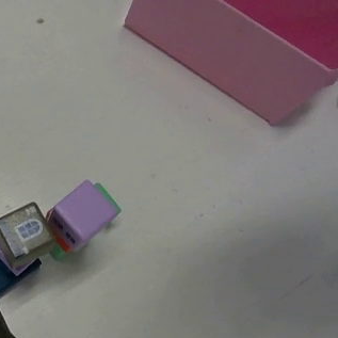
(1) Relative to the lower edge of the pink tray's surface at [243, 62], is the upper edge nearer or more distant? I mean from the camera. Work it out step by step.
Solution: Normal (right, down, forward): x=-0.49, y=0.70, z=-0.52
Result: nearer
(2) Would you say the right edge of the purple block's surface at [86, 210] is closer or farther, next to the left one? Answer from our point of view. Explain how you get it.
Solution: Normal (right, down, forward): x=0.36, y=-0.39, z=-0.85
Result: farther
